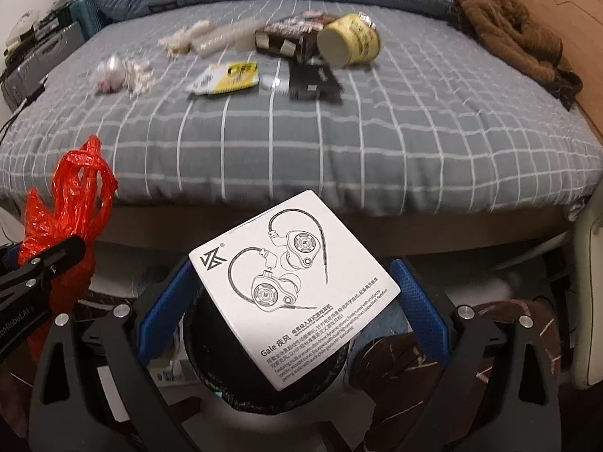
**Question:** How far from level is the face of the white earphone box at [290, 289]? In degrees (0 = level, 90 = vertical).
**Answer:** 5 deg

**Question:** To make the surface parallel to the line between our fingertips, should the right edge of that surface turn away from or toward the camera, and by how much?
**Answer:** turn it 6 deg toward the camera

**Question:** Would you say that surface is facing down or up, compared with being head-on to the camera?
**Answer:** up

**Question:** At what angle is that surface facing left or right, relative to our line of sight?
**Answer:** 5 deg right

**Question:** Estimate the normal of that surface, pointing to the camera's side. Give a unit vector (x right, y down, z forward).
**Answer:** x=0.13, y=-0.48, z=-0.87

